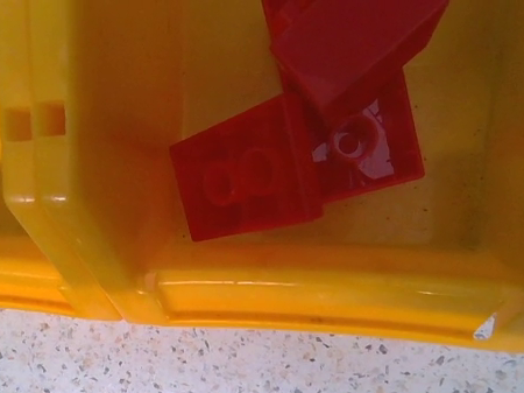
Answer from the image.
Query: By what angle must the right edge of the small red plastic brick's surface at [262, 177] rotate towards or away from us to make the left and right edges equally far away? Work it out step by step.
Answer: Normal (right, down, forward): (-0.60, 0.16, -0.79)
Result: turn it away from us by 37°
